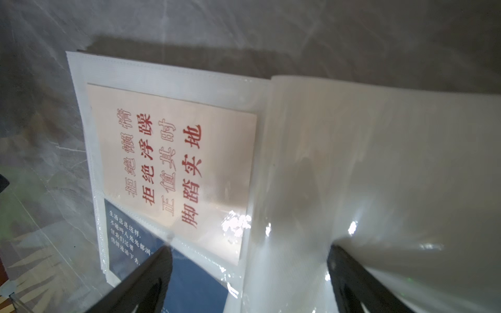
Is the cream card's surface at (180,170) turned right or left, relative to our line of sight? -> Left.
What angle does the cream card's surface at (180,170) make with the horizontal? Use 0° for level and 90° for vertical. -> 2 degrees.
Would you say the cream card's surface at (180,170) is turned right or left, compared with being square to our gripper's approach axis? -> Left.
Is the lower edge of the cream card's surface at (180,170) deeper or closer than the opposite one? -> Deeper.
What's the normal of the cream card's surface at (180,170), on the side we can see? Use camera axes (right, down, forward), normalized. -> x=-0.34, y=0.30, z=-0.89
